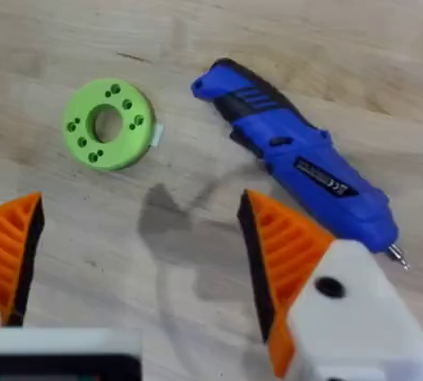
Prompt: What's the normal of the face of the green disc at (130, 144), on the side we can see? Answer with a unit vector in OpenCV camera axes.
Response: [-0.07, 0.01, -1.00]

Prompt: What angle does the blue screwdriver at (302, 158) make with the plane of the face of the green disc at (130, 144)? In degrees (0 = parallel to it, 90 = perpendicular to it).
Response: 0°

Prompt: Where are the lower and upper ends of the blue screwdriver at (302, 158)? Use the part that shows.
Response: (410, 266) and (210, 65)

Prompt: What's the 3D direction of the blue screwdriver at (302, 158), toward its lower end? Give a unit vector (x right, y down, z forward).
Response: [0.67, 0.74, -0.04]

